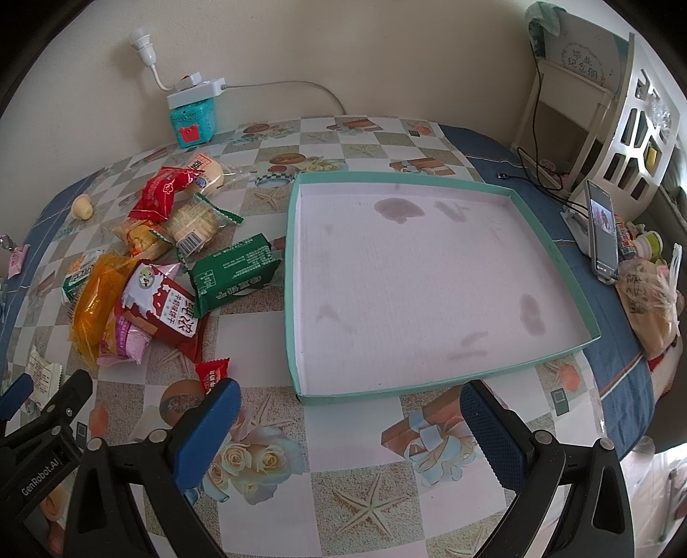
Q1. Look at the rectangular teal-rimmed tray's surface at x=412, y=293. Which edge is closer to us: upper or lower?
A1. the lower edge

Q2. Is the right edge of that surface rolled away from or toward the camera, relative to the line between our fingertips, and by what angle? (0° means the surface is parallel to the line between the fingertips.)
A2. 3° away from the camera

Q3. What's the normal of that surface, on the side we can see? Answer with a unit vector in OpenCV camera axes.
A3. (0.04, -0.60, -0.80)

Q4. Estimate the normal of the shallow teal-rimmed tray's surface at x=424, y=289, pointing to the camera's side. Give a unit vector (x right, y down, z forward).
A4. (0.04, -0.60, -0.80)

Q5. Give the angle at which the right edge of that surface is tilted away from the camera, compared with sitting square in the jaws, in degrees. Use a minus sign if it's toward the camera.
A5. 3

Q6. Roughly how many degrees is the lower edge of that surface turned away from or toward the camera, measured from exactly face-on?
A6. 37° toward the camera

